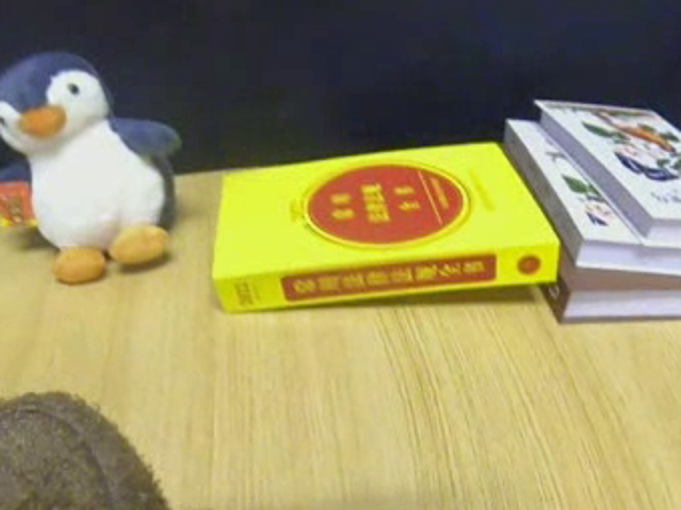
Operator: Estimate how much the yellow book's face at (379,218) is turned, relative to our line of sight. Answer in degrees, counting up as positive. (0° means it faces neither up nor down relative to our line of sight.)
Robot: 55
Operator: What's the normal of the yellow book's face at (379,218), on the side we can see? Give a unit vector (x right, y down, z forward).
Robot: x=-0.13, y=-0.78, z=-0.61
